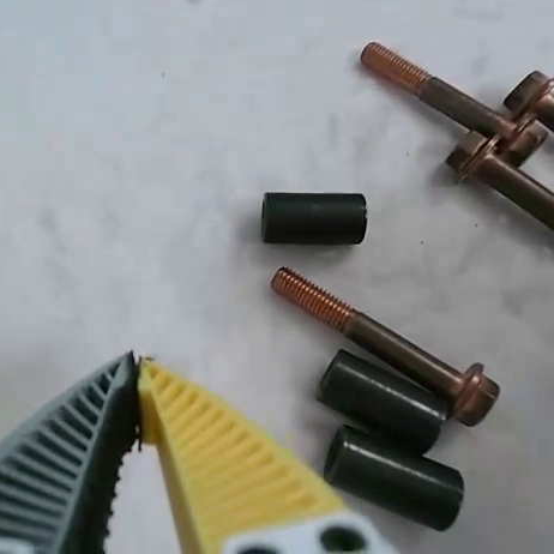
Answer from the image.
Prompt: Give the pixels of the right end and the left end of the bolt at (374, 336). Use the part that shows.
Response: (490, 408) and (274, 275)

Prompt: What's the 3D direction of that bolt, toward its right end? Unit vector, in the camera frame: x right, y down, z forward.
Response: [0.82, 0.51, -0.26]

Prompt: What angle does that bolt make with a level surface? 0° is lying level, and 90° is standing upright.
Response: 7°.

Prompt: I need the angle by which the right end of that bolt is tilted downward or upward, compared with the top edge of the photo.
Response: 31° down.

